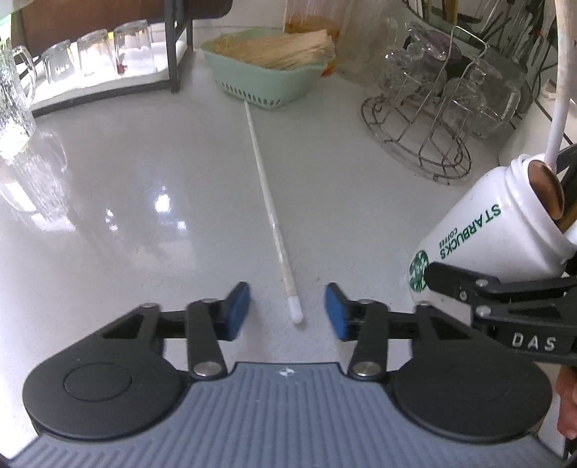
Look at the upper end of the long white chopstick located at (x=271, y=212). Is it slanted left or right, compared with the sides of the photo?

Left

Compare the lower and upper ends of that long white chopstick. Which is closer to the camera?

Lower

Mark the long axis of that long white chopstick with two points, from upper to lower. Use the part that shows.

(x=244, y=101) and (x=299, y=323)

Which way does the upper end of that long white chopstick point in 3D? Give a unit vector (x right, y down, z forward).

x=-0.23, y=-0.84, z=0.48

